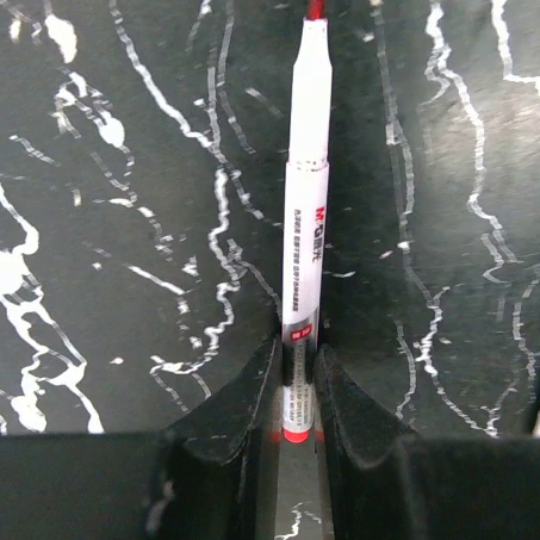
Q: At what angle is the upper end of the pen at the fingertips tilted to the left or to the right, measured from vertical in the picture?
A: 3° right.
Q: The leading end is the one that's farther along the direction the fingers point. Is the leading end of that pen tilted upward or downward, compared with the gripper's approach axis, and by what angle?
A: 73° up.
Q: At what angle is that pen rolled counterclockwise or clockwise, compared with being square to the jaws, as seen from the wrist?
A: 2° CW.
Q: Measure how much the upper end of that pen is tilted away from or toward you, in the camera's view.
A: 32° toward.
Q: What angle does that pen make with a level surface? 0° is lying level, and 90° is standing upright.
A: 2°.
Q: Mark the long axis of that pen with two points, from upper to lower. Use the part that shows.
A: x=315, y=0 and x=295, y=442
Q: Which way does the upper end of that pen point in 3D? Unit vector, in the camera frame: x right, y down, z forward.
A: [0.00, -0.86, -0.51]
